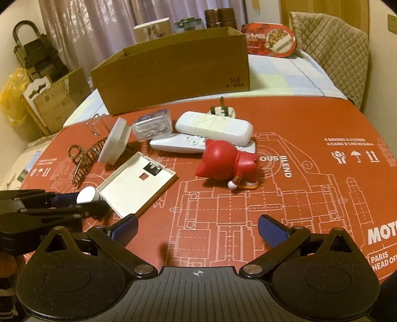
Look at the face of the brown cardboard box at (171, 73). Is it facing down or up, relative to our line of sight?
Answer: Down.
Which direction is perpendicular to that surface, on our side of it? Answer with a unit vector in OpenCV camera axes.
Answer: (0.00, 0.74, -0.68)
